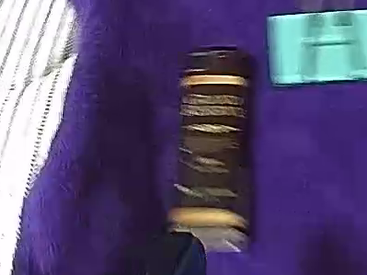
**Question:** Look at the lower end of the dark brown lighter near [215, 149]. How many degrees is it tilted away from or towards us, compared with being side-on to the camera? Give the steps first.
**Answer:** Ends: lower [211, 250]; upper [222, 47]
Axis, upper to lower (right, down, forward): (-0.09, 0.84, -0.53)
Result: towards by 32 degrees

